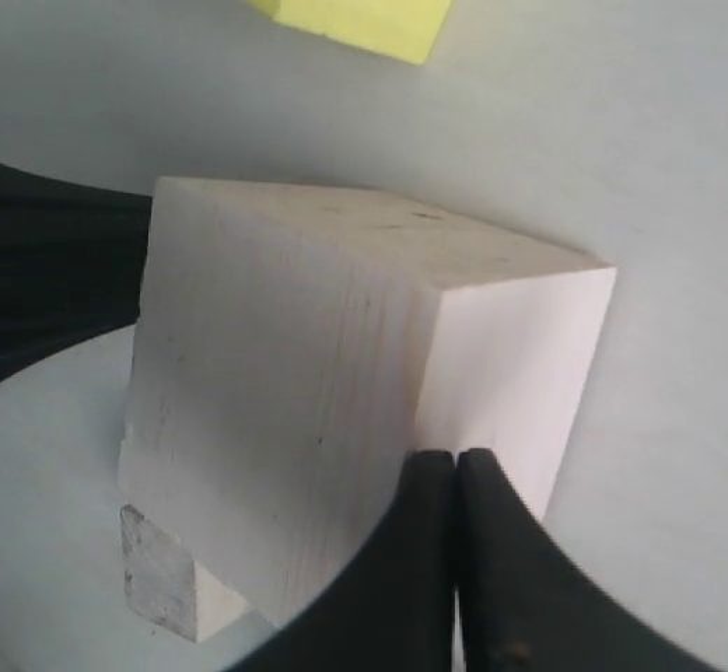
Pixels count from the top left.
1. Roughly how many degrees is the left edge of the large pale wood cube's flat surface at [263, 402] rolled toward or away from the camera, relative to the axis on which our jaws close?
35 deg away
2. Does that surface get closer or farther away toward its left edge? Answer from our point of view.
farther away
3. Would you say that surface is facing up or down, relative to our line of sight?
down
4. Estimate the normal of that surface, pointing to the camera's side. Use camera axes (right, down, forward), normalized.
[-0.65, 0.10, -0.75]
